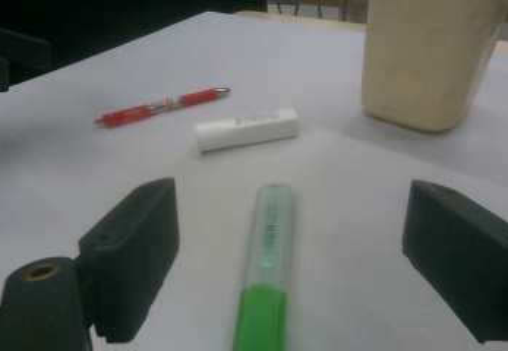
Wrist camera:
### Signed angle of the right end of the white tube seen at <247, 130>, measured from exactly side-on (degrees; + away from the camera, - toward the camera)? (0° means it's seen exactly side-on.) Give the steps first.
Ends: right <297, 122>; left <196, 137>
Axis, left to right (right, down, forward): x=0.98, y=-0.16, z=0.09
Result: 5

